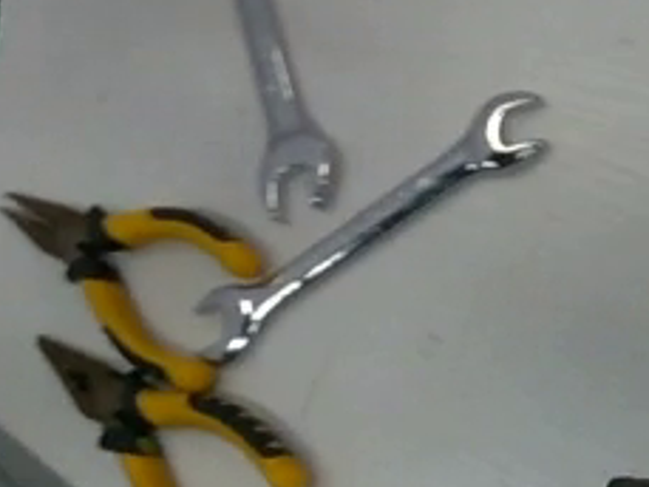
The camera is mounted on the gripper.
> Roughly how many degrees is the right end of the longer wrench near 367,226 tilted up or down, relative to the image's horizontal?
34° up
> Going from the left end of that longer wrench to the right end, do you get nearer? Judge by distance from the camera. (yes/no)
Yes
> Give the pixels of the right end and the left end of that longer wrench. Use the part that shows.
545,106 and 196,342
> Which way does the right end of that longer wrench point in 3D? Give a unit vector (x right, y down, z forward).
(0.74, -0.51, -0.44)
